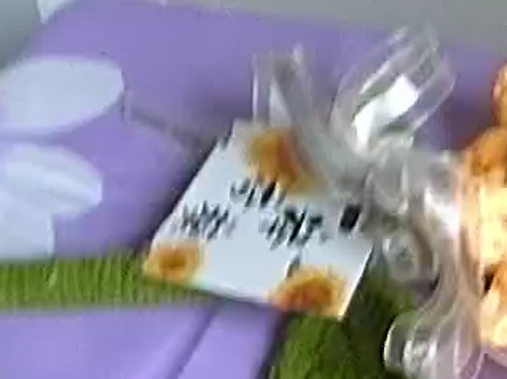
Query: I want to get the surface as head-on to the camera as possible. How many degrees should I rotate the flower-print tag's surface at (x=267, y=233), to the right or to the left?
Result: Turn it 7° right
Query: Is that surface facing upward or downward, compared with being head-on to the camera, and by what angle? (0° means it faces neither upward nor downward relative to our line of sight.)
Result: 50° up
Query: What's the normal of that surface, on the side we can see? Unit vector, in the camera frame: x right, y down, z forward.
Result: x=-0.10, y=-0.79, z=-0.60
